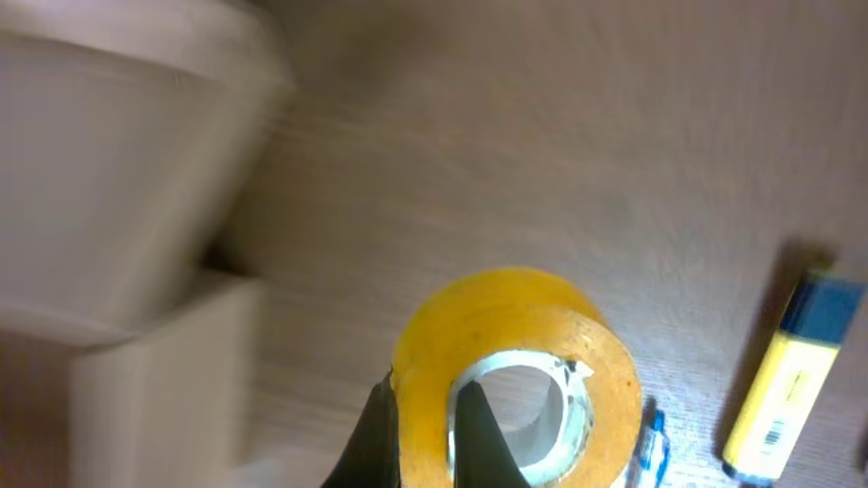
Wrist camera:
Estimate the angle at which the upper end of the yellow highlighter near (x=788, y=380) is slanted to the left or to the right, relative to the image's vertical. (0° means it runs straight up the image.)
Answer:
24 deg to the right
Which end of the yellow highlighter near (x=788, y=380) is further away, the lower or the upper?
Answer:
the lower end
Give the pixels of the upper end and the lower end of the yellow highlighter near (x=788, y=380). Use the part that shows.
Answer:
(x=835, y=275) and (x=742, y=483)
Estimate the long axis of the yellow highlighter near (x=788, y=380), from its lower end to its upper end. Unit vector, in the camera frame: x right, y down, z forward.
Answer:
x=0.16, y=-0.95, z=-0.27
